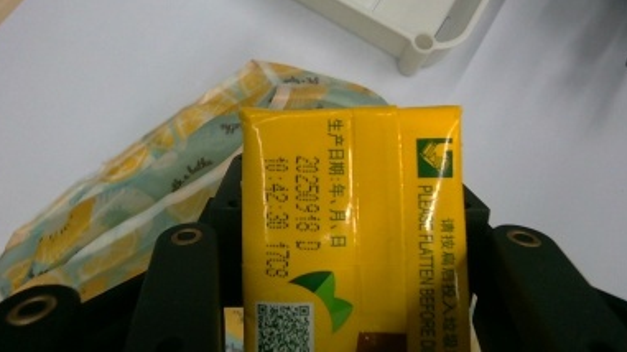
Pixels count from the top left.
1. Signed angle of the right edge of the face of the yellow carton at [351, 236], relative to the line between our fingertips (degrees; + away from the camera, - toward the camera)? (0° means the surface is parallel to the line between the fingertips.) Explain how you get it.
Normal (right, down, forward): x=0.00, y=-0.02, z=-1.00
Line between the fingertips: x=1.00, y=0.00, z=0.03
Result: -2
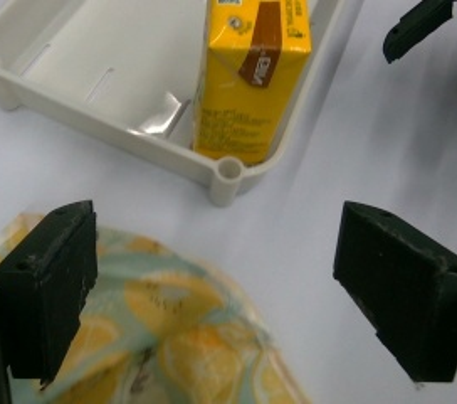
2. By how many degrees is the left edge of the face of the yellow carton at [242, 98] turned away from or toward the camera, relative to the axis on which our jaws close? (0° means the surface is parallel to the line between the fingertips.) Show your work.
Normal (right, down, forward): x=-0.01, y=0.87, z=-0.49
Line between the fingertips: x=0.99, y=0.00, z=0.12
Result: away from the camera by 4 degrees
